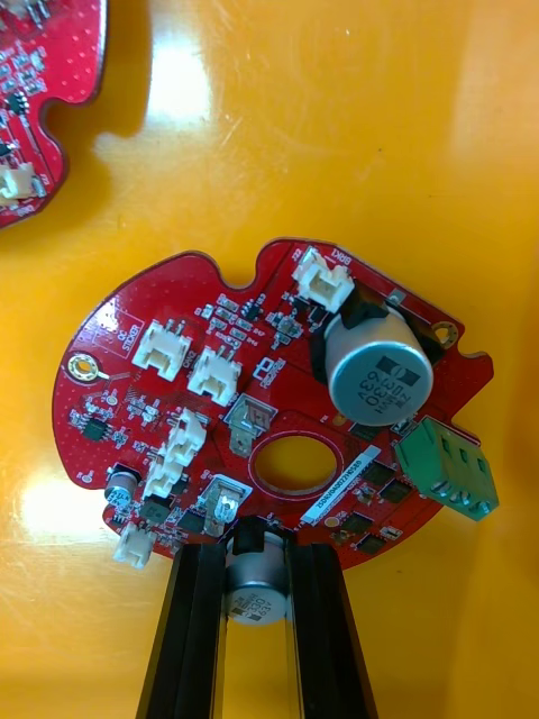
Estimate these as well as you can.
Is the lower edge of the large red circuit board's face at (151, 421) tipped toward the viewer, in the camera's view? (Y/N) N
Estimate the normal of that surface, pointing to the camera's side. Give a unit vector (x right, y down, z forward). [0.01, 0.43, -0.90]
